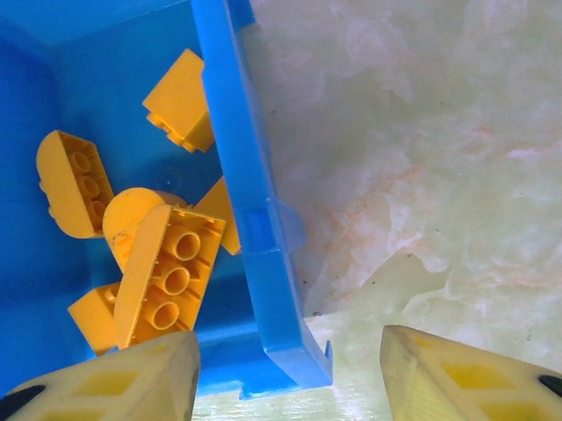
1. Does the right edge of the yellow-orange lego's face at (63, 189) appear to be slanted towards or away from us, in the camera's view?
Towards us.
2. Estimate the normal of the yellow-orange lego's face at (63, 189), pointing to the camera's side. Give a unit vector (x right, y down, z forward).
[-0.15, -0.05, -0.99]
